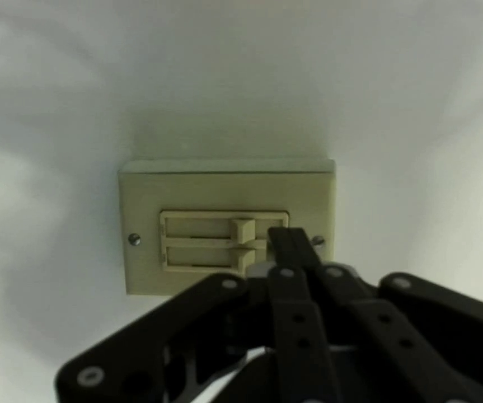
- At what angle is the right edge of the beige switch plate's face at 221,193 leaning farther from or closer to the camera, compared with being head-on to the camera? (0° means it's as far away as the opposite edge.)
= Closer by 6 degrees.
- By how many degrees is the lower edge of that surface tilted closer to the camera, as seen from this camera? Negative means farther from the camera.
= -8
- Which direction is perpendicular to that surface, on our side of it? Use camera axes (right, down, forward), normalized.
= (-0.06, 0.15, -0.99)
